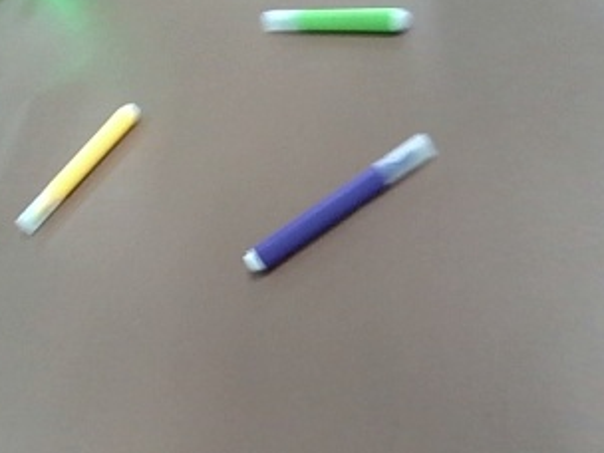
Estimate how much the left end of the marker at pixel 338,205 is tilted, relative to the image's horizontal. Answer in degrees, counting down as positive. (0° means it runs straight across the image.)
35
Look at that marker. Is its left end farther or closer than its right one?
closer
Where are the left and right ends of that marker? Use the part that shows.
247,268 and 431,140
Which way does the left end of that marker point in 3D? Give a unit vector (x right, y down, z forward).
[-0.82, 0.57, -0.10]
